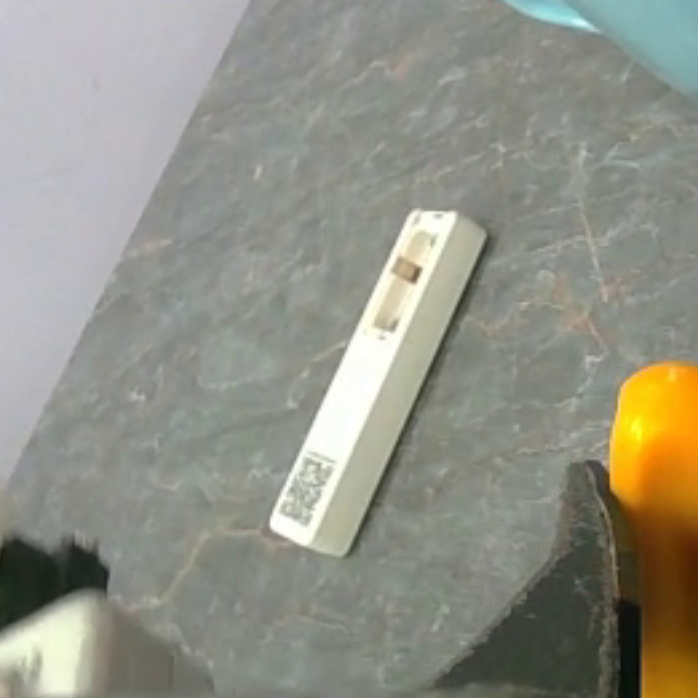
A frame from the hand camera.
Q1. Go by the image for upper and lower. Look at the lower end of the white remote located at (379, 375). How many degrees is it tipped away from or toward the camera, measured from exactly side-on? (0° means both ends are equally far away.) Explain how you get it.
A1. Ends: lower (307, 546); upper (449, 210)
Axis, upper to lower (right, down, forward): (-0.38, 0.91, -0.18)
Result: toward by 10°

